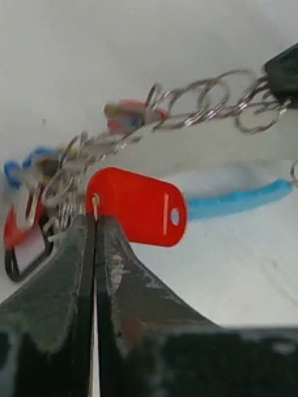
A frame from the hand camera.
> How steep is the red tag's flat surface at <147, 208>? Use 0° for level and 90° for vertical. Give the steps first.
Normal (right, down, forward): [0.72, -0.11, -0.69]
Up: [0.33, -0.23, -0.92]
Result: 27°
